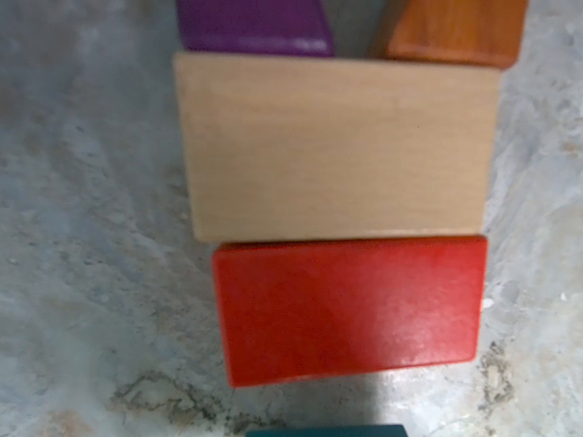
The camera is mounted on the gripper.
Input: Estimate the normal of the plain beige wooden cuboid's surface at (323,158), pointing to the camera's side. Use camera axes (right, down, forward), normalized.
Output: (0.02, 0.11, -0.99)
